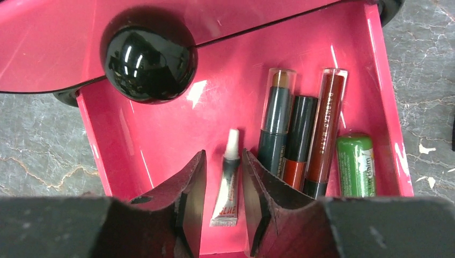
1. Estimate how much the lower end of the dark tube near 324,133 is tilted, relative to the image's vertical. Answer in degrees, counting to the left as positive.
10
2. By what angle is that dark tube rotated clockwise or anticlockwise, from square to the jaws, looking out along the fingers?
Clockwise by 7°.
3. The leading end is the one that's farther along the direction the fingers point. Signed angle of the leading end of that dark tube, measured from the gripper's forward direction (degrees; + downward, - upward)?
-50
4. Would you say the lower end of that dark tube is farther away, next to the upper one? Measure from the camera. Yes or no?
Yes.
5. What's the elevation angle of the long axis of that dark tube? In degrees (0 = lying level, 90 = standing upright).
12°.
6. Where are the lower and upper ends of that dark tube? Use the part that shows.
313,197 and 335,68
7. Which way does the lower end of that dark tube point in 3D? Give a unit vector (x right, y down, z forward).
[-0.09, 0.98, 0.18]
